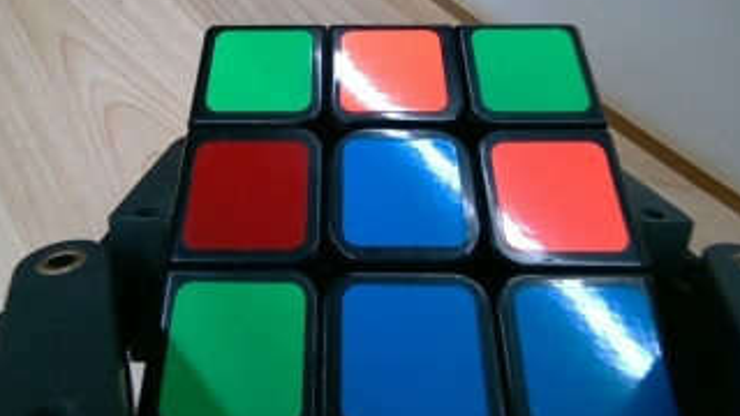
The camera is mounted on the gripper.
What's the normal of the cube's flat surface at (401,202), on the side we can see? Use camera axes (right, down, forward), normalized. [0.05, -0.39, -0.92]
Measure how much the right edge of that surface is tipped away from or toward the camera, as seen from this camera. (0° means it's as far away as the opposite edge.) 7° away
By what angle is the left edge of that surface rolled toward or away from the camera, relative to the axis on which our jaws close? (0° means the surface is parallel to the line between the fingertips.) 1° away
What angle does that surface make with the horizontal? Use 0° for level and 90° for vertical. 4°
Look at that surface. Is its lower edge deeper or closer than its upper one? closer
